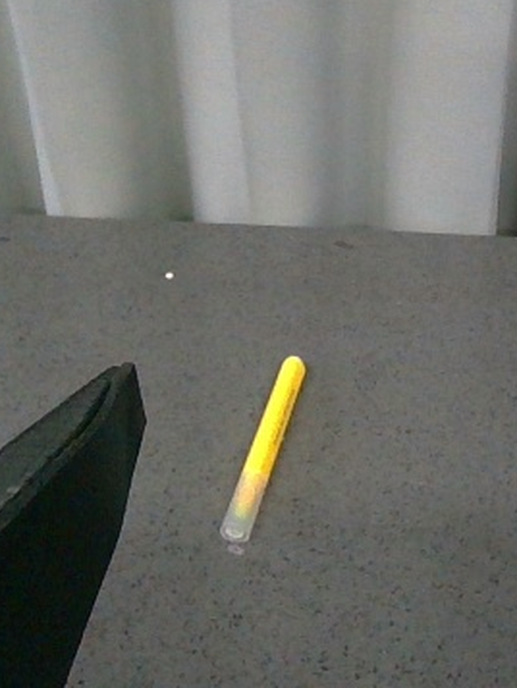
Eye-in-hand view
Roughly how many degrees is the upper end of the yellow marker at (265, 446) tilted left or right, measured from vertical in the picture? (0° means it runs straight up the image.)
Right by 20 degrees.
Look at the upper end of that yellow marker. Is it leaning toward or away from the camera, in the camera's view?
Away.
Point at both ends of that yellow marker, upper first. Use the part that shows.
(297, 357) and (231, 542)
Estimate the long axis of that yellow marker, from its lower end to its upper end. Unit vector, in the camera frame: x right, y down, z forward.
x=0.28, y=-0.68, z=0.68
